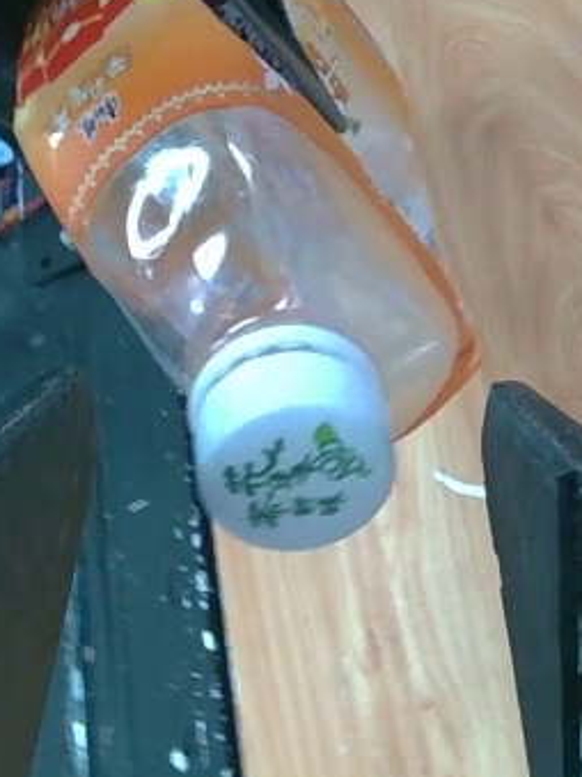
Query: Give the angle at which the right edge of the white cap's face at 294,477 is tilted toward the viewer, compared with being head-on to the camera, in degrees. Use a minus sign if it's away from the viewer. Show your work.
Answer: Normal (right, down, forward): (0.06, 0.54, -0.84)
Result: -5
